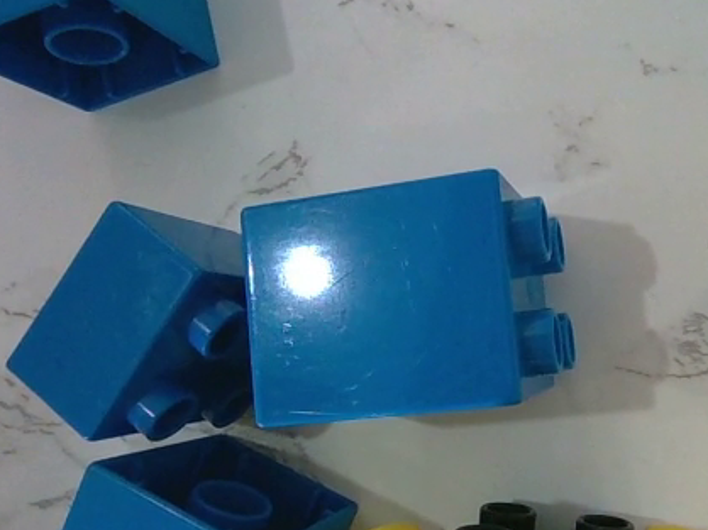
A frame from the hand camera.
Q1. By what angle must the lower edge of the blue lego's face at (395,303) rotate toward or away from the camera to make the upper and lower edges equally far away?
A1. turn it away from the camera by 3 degrees

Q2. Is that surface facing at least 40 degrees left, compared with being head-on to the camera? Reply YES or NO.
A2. NO

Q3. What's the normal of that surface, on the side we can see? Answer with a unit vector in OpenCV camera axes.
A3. (-0.41, -0.10, -0.90)

